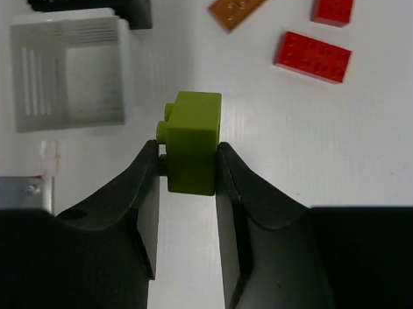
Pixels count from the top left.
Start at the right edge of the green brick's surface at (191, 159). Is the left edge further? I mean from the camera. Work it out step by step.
Normal (right, down, forward): x=-0.08, y=0.60, z=-0.79
Result: yes
